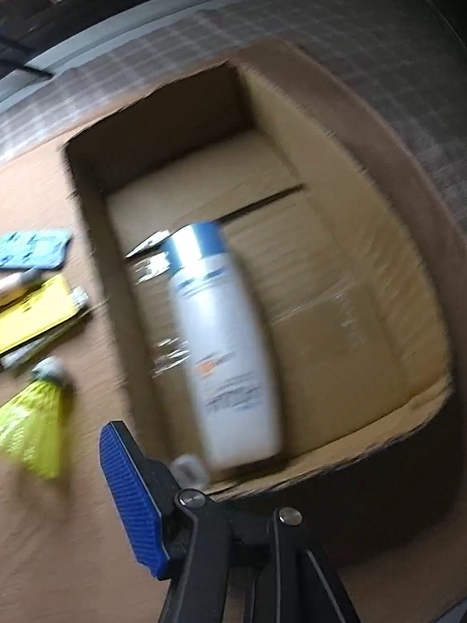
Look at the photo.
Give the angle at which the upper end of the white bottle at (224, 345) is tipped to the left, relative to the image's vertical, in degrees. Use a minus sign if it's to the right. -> 13
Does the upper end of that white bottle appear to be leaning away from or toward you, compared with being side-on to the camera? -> Away from me
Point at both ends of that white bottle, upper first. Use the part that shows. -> (188, 225) and (244, 469)
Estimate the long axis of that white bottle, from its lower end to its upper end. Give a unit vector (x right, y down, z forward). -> x=-0.27, y=-0.87, z=0.40
